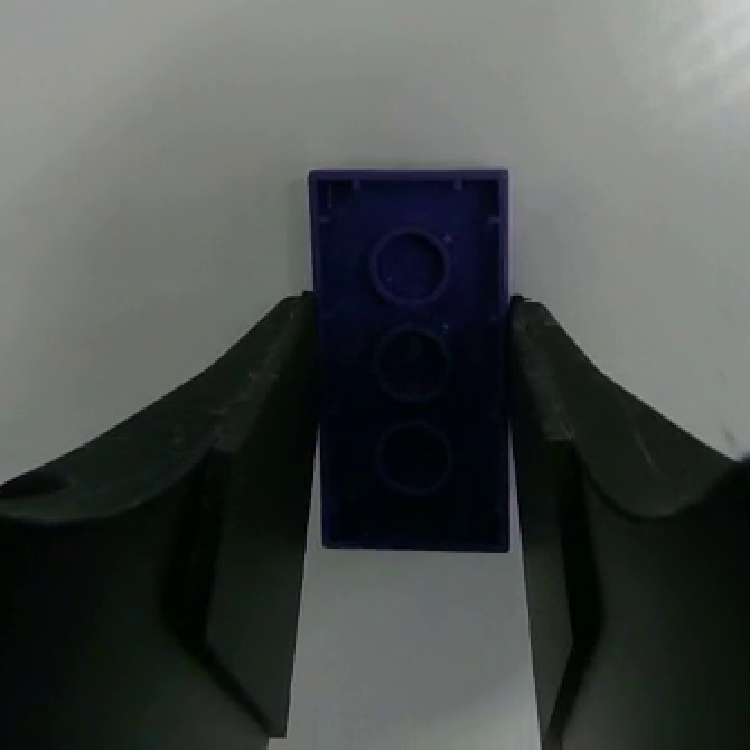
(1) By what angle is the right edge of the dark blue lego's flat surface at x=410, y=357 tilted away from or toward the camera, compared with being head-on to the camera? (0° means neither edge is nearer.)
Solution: toward by 3 degrees
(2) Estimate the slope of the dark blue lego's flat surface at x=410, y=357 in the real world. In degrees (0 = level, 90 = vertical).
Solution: 8 degrees
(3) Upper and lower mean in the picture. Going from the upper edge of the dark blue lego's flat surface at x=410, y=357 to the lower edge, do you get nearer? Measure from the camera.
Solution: nope
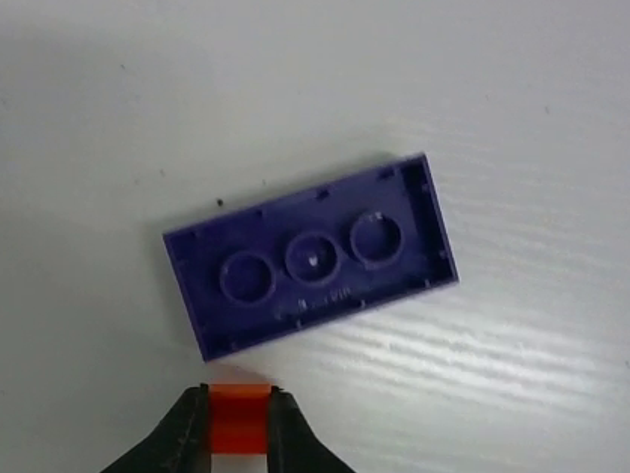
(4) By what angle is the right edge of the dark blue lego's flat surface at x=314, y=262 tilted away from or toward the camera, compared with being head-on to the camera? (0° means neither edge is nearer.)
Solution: away by 14 degrees
